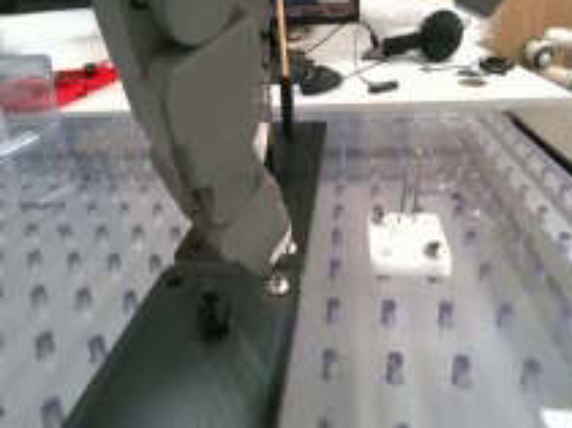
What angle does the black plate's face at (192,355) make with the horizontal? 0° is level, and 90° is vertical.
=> 1°
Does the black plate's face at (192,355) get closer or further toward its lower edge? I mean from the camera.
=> closer
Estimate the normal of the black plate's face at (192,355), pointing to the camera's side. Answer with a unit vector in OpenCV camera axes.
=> x=-0.06, y=-0.89, z=-0.45
